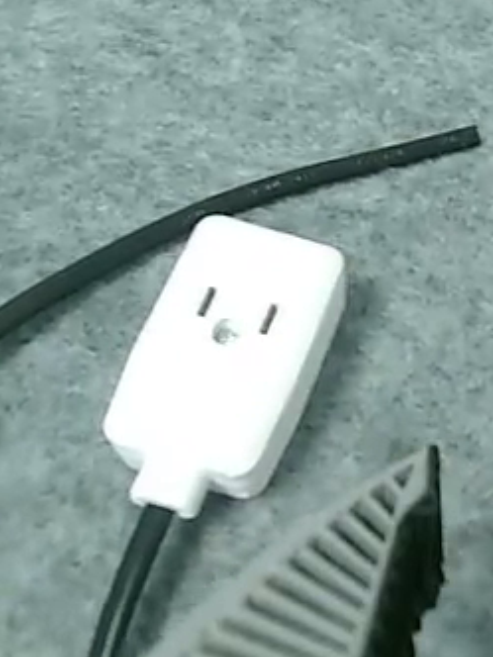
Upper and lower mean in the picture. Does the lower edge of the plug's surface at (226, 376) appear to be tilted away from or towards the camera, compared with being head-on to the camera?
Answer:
Towards.
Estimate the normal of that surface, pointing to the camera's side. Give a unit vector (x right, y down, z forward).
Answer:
x=-0.05, y=-0.42, z=-0.91
